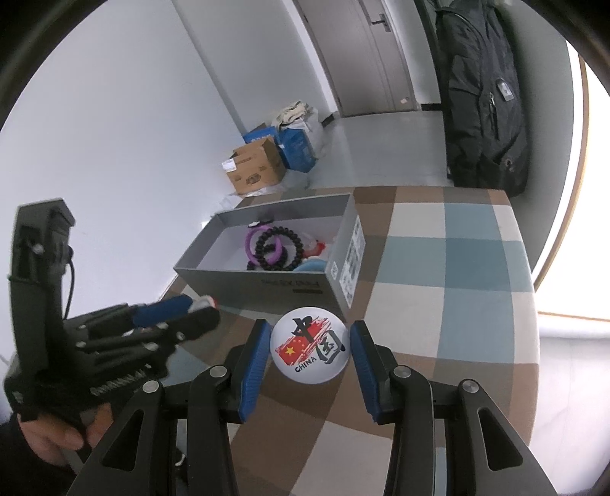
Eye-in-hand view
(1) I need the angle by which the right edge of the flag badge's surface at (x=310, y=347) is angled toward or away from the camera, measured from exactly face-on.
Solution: 0 deg.
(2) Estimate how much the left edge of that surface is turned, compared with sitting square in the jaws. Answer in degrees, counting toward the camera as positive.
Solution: 0
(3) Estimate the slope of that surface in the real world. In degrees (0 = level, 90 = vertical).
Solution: 24 deg.
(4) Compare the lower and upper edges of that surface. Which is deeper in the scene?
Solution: The upper edge.
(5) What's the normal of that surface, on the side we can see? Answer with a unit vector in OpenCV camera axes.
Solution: (-0.02, -0.55, -0.83)
